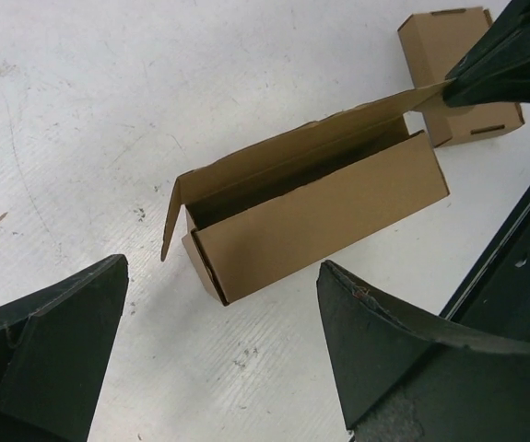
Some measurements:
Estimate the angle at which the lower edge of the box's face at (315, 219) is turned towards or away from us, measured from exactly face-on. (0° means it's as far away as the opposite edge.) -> 1 degree towards us
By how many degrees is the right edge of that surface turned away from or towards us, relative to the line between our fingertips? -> 12 degrees away from us
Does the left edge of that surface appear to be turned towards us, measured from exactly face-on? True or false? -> True
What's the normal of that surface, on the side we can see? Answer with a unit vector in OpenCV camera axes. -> [0.28, -0.02, -0.96]
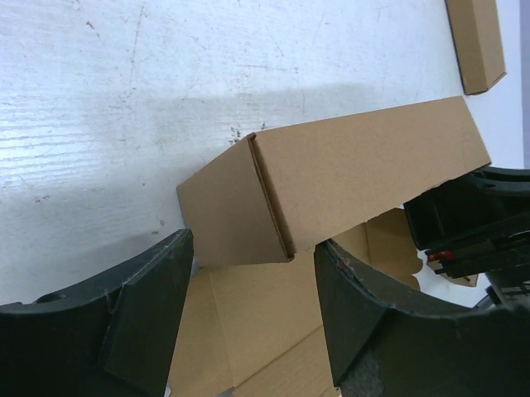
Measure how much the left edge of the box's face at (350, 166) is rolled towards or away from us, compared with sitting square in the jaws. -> 29 degrees towards us
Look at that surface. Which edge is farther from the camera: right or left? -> The right edge
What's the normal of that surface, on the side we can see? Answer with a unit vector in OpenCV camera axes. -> [0.48, -0.23, -0.85]
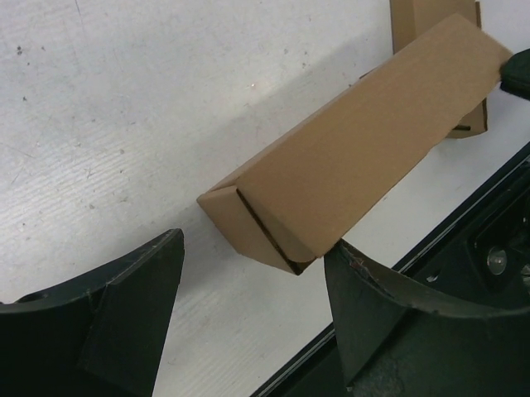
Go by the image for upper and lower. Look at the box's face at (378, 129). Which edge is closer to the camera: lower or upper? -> The lower edge
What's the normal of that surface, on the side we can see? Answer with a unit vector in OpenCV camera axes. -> [0.11, -0.44, -0.89]
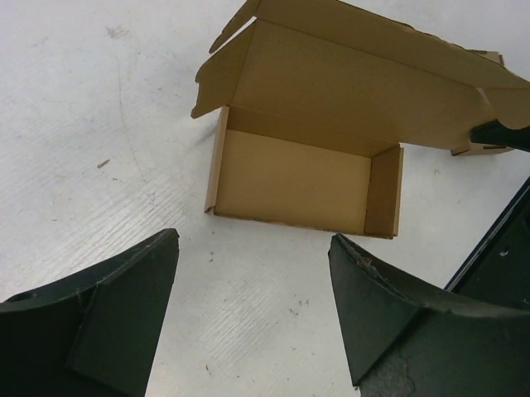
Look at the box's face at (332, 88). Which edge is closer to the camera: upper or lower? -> The upper edge
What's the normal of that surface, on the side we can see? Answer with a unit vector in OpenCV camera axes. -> [-0.09, 0.97, -0.22]
